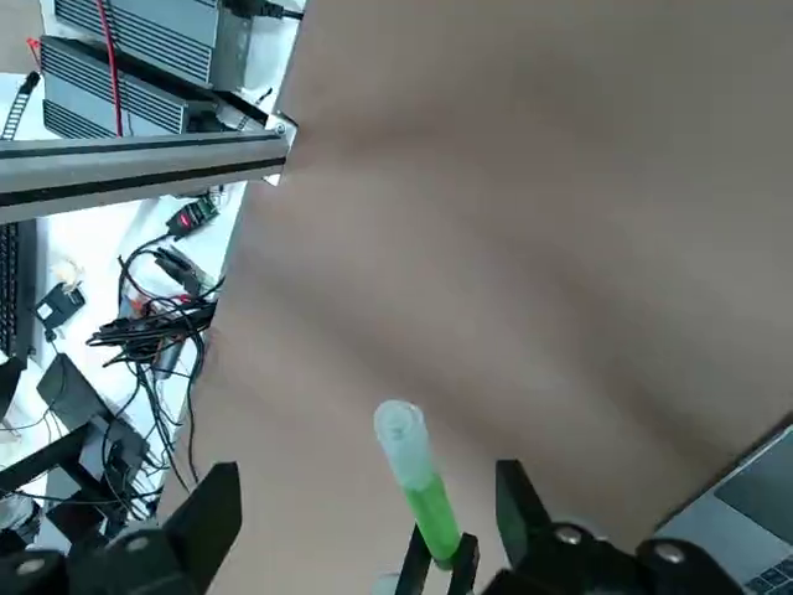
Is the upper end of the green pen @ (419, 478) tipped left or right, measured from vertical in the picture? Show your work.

Ends: upper (389, 400); lower (453, 566)
Result: Left

